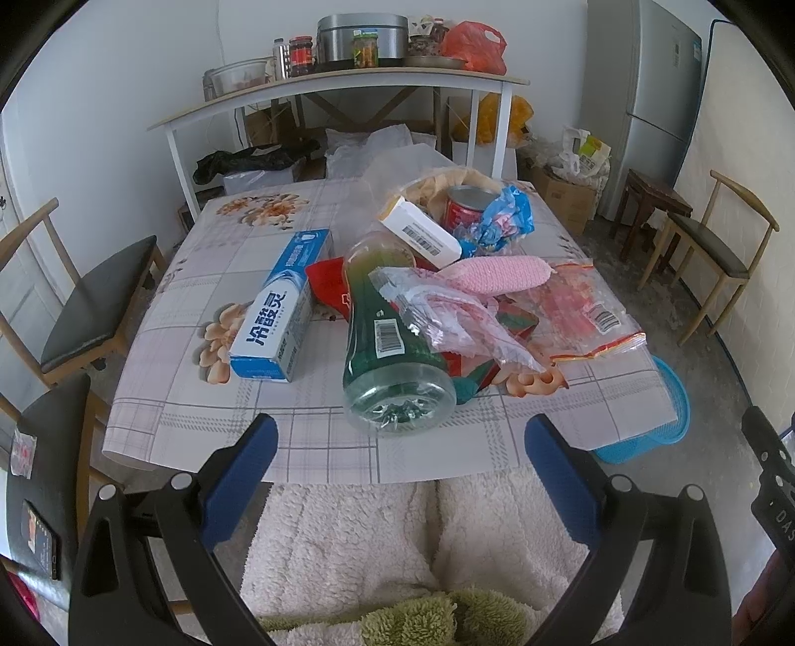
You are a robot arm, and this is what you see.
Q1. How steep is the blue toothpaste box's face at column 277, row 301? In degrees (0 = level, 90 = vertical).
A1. 1°

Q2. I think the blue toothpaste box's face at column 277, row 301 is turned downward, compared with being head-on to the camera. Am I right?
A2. no

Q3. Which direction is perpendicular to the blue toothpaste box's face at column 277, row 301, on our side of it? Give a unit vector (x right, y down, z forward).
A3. x=-0.02, y=-0.70, z=-0.71

